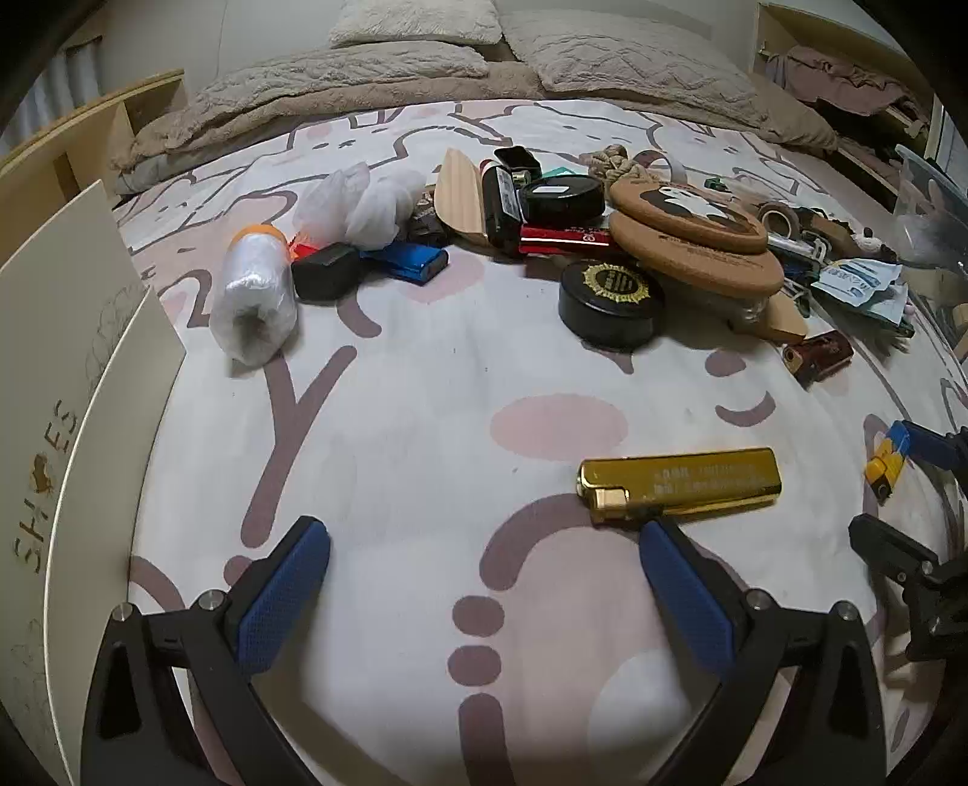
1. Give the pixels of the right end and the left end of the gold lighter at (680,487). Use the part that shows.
(781,473) and (576,496)
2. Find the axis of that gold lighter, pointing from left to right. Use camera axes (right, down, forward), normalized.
x=1.00, y=-0.03, z=-0.03
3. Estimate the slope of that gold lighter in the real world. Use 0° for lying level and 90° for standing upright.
1 degree
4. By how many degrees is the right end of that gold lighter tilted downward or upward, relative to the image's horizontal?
6 degrees up
